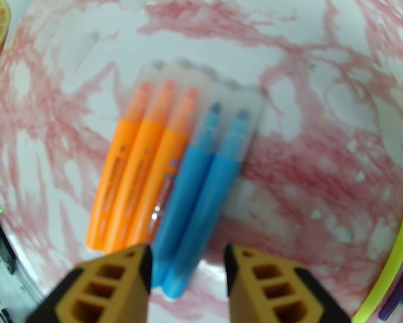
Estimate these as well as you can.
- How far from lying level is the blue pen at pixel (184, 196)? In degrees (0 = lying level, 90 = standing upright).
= 2°
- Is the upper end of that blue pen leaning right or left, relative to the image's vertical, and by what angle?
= 19° right
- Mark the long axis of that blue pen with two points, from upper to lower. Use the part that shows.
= (216, 101) and (151, 286)
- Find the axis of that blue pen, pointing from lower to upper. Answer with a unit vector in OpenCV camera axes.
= (0.33, -0.95, -0.03)
